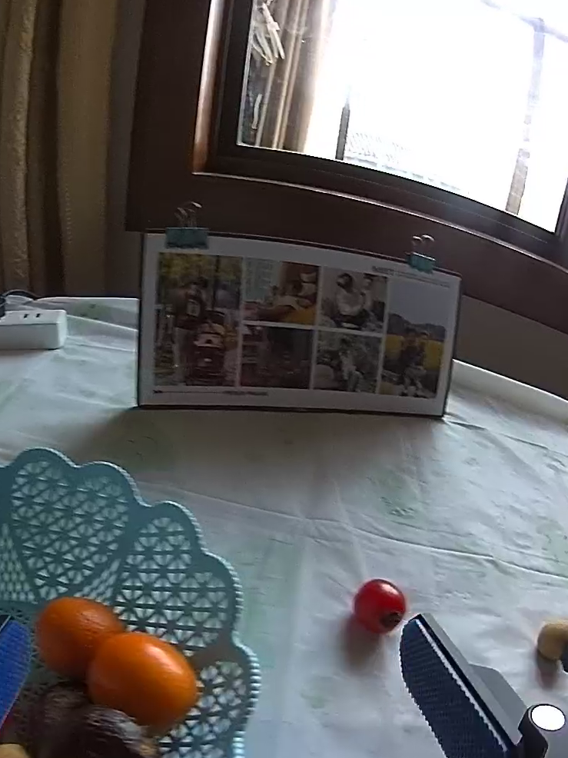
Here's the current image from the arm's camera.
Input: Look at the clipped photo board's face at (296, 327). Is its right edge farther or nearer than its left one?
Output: farther
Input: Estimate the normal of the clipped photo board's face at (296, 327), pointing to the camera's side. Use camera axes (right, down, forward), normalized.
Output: (0.30, 0.17, -0.94)
